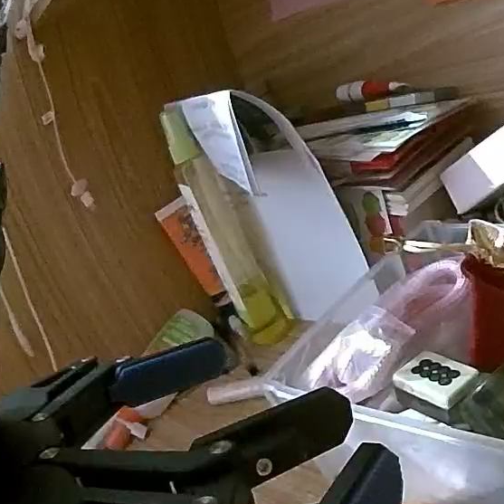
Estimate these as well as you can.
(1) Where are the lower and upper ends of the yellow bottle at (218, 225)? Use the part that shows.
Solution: (278, 341) and (169, 106)
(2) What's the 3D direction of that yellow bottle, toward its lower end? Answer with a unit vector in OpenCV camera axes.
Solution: x=0.45, y=0.85, z=0.28
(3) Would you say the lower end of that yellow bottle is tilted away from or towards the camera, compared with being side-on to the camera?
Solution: Away.
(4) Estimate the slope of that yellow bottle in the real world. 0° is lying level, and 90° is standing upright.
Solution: 89°.
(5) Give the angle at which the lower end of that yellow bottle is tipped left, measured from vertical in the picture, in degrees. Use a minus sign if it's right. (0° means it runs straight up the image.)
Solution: -25
